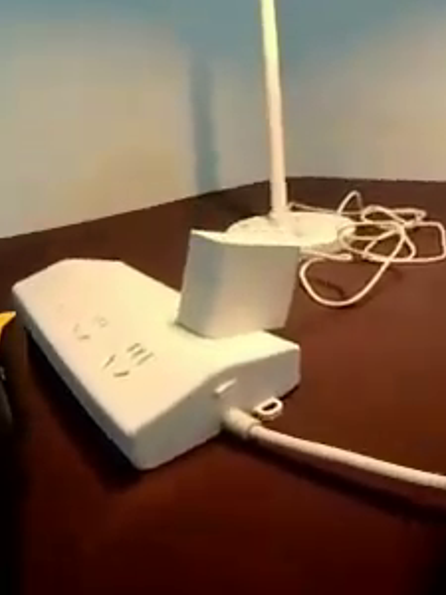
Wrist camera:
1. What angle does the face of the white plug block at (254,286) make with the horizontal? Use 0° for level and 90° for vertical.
87 deg.
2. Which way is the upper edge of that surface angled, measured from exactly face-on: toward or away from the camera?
Toward the camera.
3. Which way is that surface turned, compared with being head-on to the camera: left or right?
Right.
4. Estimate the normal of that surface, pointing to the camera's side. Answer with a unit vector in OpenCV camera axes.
(0.61, 0.32, -0.72)
